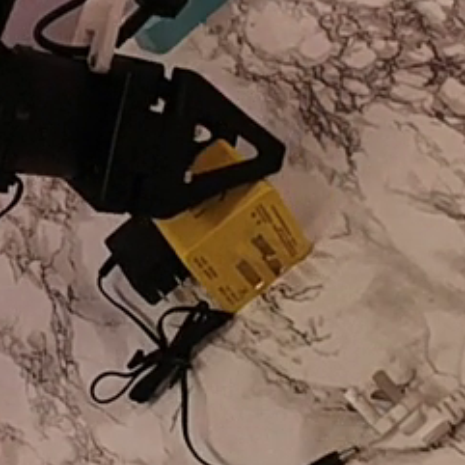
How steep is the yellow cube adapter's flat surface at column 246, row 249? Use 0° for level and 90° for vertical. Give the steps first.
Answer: Normal (right, down, forward): [0.46, 0.51, -0.73]
Up: [-0.42, -0.57, -0.70]
Result: 88 degrees
